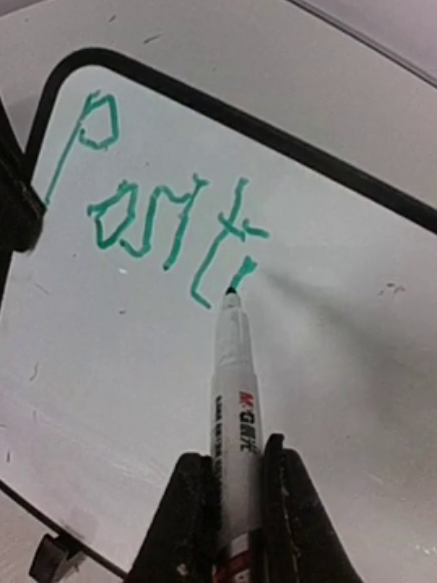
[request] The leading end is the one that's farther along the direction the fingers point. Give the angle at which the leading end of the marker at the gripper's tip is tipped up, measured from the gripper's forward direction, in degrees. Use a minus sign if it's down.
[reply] -8
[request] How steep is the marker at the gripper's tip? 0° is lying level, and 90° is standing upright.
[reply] 29 degrees
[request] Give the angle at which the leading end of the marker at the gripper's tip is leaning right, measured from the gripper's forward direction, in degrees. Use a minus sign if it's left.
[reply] -1
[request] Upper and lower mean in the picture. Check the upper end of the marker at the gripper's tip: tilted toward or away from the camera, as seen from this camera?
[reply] away
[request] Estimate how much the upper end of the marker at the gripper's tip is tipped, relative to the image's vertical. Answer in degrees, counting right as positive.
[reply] -2
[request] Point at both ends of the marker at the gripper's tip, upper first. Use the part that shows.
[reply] (x=232, y=289) and (x=242, y=582)
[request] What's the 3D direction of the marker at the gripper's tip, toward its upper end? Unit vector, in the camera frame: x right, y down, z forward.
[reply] (0.01, -0.47, 0.88)
